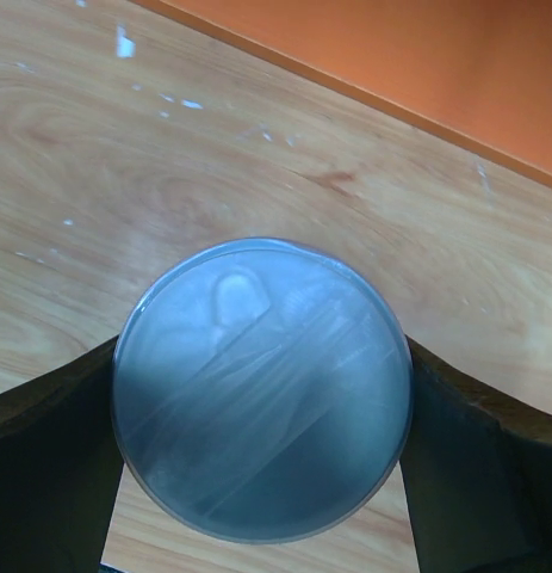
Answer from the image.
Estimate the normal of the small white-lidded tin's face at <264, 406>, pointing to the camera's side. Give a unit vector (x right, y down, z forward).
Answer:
x=-0.03, y=-0.12, z=-0.99
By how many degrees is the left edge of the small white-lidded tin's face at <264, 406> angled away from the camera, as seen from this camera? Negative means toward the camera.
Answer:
3
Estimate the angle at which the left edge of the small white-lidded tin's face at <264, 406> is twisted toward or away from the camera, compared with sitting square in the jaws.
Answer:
away from the camera by 1°
